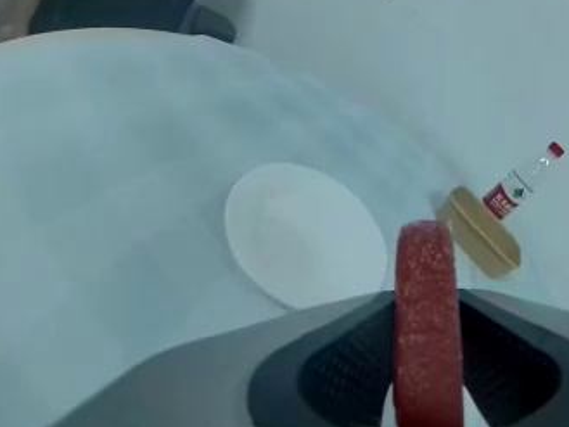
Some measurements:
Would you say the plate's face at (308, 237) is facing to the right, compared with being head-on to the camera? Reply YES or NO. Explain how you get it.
Normal (right, down, forward): x=0.38, y=-0.57, z=-0.73
Result: YES
